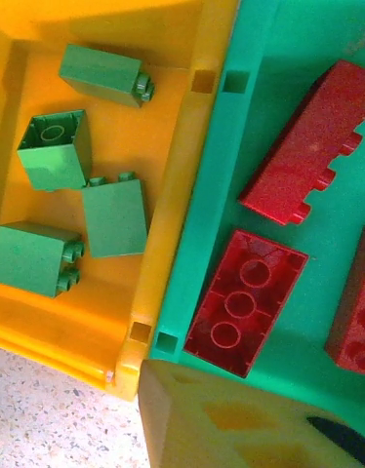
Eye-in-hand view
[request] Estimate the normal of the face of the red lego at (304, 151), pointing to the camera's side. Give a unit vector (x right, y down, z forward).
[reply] x=-0.04, y=0.11, z=-0.99
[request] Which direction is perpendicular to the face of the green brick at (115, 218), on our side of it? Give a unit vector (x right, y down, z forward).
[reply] x=-0.06, y=0.11, z=-0.99
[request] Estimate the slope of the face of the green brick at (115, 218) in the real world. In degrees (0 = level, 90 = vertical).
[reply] 1°
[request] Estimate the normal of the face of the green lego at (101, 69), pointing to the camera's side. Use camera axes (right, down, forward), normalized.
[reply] x=-0.07, y=0.13, z=-0.99
